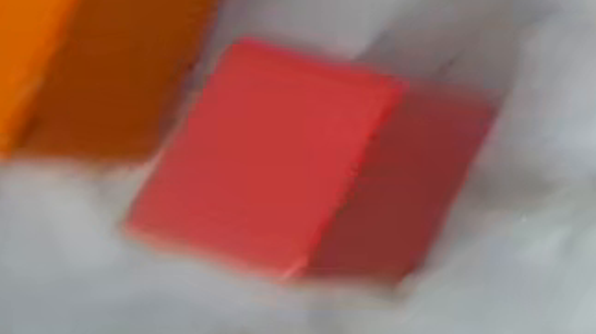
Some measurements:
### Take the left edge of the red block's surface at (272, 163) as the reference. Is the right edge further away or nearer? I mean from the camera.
nearer

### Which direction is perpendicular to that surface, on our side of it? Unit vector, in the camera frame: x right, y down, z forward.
(-0.58, -0.11, -0.81)

